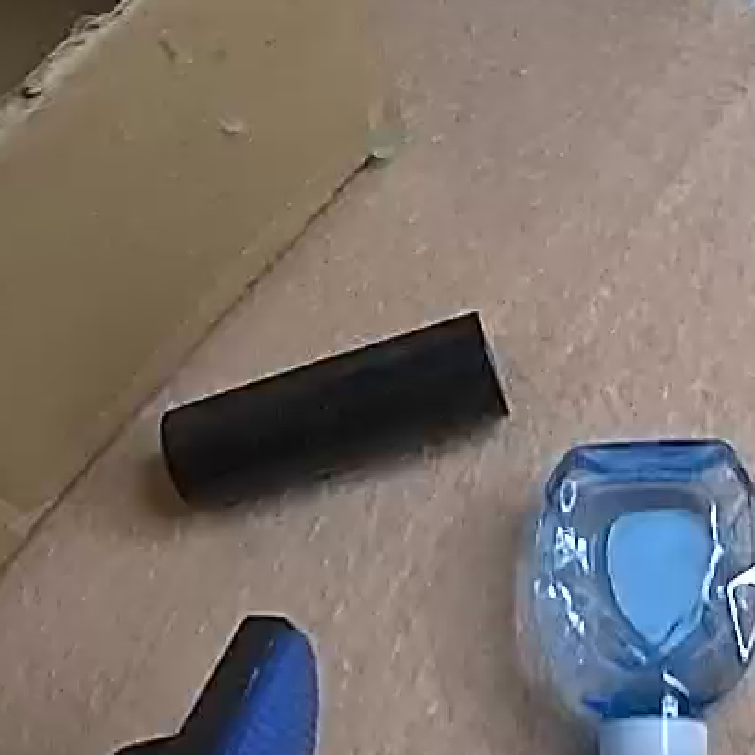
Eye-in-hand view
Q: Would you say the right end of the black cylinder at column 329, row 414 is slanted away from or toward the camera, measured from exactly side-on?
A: Toward.
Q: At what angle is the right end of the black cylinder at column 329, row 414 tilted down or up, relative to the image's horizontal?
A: 19° up.
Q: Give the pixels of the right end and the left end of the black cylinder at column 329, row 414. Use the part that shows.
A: column 493, row 358 and column 166, row 470
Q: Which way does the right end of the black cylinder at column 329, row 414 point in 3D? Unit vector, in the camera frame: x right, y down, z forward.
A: (0.94, -0.32, -0.12)
